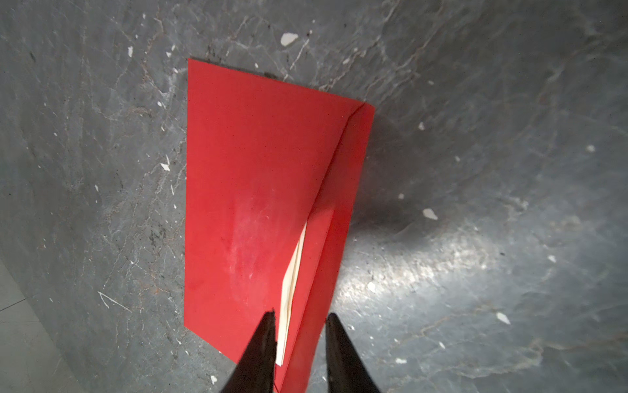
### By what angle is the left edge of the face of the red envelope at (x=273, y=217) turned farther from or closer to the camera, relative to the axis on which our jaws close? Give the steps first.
Normal (right, down, forward): [-0.36, 0.27, -0.90]
Line between the fingertips: [1.00, 0.00, 0.07]
Result: Farther by 25°

